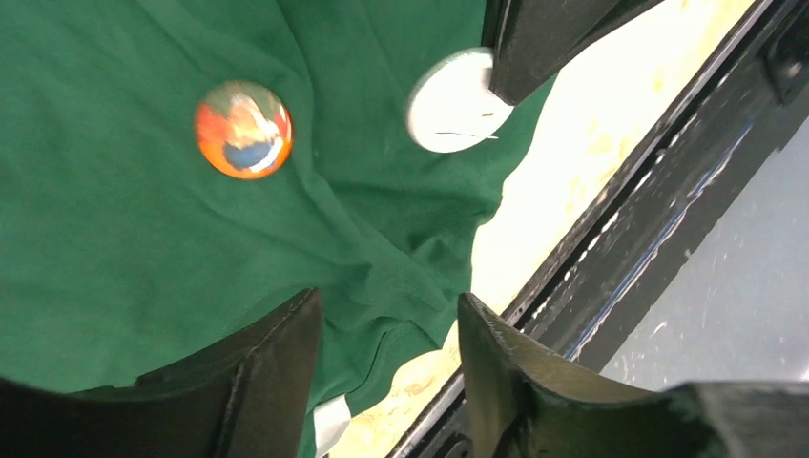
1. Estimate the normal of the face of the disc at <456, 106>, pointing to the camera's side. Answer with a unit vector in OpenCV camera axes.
[0.27, 0.76, -0.59]
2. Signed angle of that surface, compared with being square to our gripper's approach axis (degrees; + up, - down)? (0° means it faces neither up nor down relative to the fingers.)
-4
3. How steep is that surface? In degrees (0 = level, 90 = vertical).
36 degrees
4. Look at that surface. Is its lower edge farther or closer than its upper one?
farther
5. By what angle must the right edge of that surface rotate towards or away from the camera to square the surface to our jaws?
turn it 16 degrees towards the camera
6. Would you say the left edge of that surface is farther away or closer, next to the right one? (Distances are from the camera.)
closer
